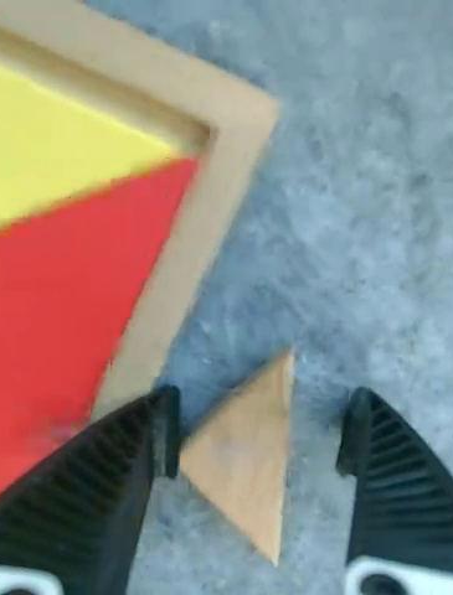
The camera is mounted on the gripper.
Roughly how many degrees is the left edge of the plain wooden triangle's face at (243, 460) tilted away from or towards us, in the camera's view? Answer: 3 deg towards
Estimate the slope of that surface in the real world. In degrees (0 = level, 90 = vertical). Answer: 3 deg
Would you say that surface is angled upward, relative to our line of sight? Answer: No
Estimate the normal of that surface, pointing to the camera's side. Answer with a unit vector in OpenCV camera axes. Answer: [0.02, 0.20, -0.98]
